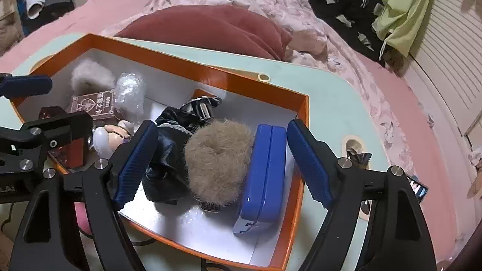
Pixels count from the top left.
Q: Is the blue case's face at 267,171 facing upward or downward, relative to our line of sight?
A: up
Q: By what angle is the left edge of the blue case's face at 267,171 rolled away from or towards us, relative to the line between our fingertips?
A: 2° away
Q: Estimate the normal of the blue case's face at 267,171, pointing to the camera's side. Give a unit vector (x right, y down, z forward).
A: (0.03, -0.59, -0.81)
